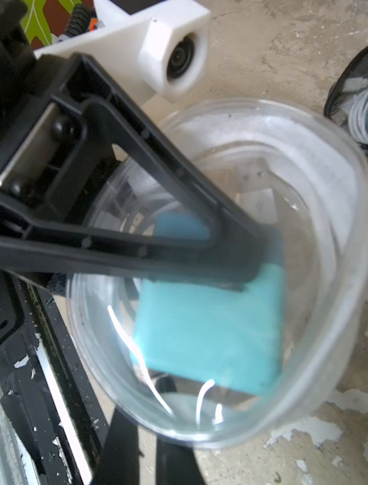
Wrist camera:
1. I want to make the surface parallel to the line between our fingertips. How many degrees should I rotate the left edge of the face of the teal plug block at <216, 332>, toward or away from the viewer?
Turn it toward the viewer by 10°.
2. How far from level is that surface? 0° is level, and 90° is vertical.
11°.
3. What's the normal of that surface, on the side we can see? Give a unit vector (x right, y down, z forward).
x=-0.03, y=-0.35, z=-0.94
